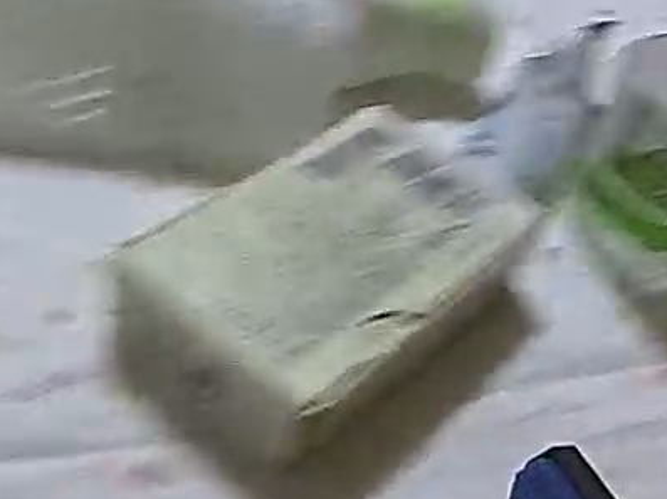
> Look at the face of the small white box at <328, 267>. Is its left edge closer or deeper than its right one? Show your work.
Normal (right, down, forward): x=0.18, y=-0.72, z=-0.67
Result: closer
